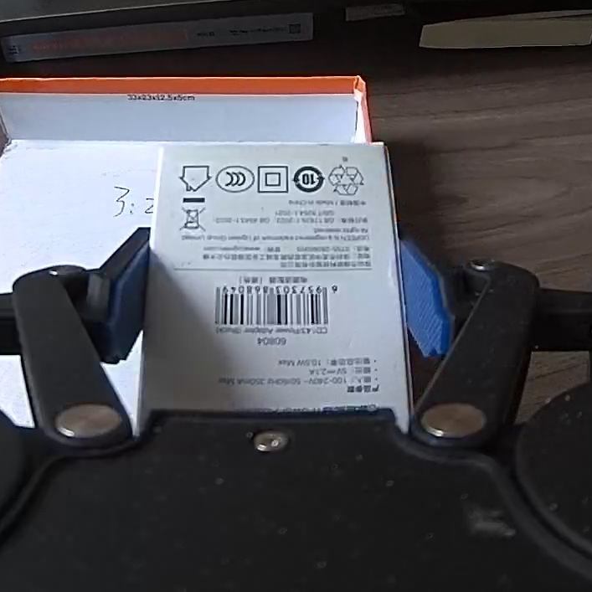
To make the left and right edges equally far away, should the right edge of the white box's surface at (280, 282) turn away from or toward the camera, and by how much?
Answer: Turn it toward the camera by 1°.
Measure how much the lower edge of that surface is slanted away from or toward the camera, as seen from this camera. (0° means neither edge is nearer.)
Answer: Toward by 19°.
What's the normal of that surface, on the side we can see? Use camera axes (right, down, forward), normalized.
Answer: [0.04, -0.31, -0.95]
